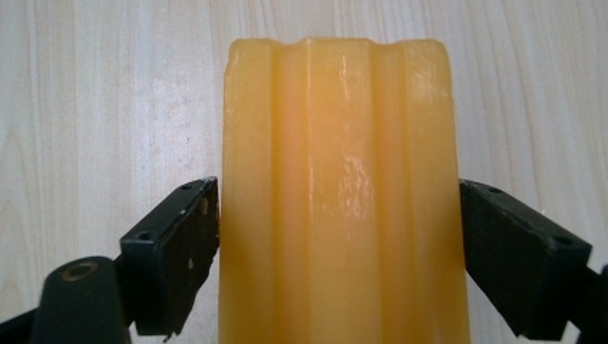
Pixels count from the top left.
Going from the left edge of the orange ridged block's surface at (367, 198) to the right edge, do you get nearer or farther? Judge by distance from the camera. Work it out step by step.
Normal (right, down, forward): (0.08, -0.13, -0.99)
Result: Farther.
